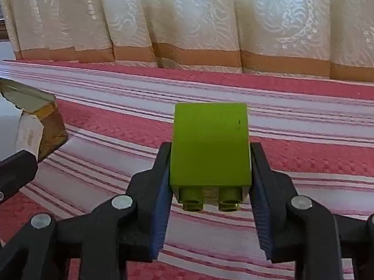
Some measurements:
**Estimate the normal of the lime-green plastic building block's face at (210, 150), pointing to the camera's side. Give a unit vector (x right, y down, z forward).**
x=-0.08, y=-0.42, z=-0.91

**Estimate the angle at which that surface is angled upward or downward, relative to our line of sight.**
Upward by 22 degrees.

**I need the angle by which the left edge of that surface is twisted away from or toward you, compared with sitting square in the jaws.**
Away from me by 1 degree.

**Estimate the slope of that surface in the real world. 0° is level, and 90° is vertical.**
29 degrees.

